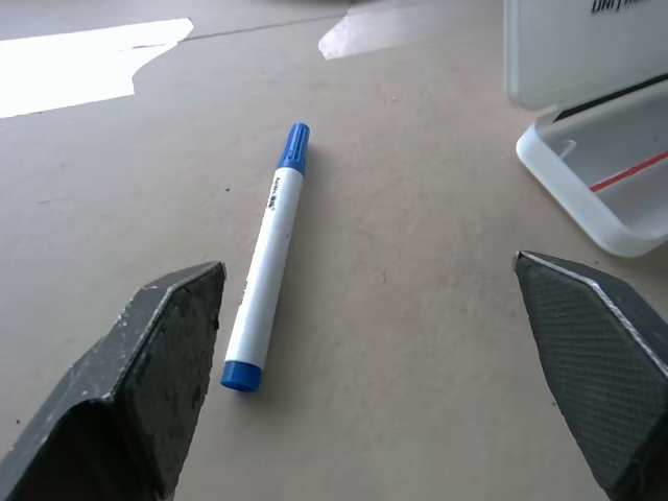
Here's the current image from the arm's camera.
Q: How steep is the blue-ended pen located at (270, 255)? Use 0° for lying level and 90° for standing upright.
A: 1°
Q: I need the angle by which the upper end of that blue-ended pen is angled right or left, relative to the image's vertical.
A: Right by 14°
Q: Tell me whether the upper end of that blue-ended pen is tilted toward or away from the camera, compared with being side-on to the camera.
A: Away
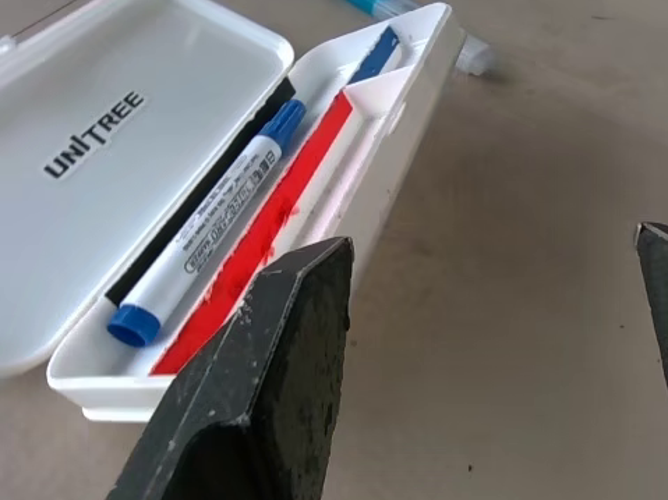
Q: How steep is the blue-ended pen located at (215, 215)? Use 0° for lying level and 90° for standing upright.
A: 6°
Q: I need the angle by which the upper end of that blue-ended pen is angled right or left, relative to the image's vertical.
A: Right by 37°
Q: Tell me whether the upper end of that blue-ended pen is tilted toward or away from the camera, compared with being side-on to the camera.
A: Away
